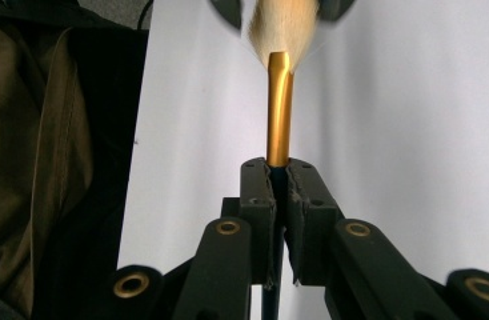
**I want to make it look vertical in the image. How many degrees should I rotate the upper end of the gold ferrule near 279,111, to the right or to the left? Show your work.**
Ends: upper 282,52; lower 277,166
Result: turn it left by 2 degrees

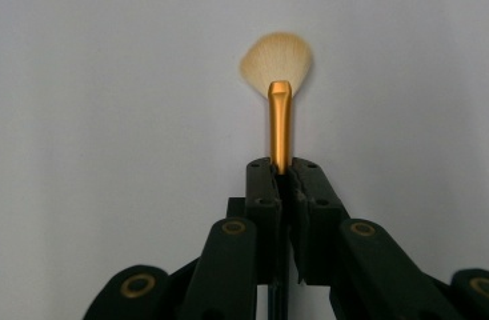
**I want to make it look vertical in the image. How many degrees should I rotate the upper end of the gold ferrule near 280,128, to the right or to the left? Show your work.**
Ends: upper 280,81; lower 280,174
Result: 0 degrees

